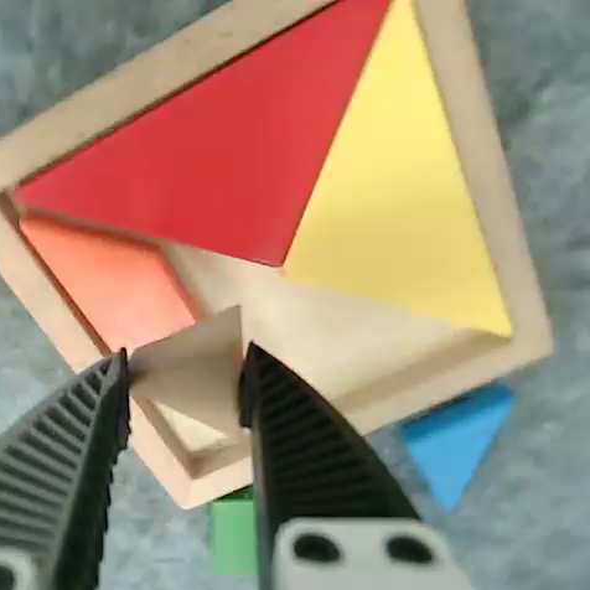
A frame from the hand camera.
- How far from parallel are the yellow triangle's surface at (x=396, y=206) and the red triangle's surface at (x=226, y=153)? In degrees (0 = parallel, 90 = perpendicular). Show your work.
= Normal (right, down, forward): x=0.25, y=0.41, z=-0.88
Other normal: x=0.19, y=0.43, z=-0.88
Result: 4 degrees
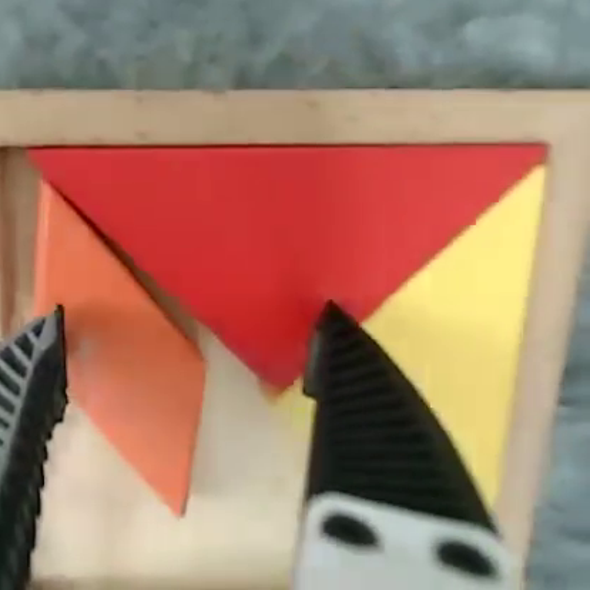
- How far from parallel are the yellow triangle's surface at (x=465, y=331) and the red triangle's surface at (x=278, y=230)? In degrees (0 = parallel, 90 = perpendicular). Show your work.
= Normal (right, down, forward): x=0.24, y=0.30, z=-0.92
Other normal: x=0.28, y=0.31, z=-0.91
Result: 2 degrees
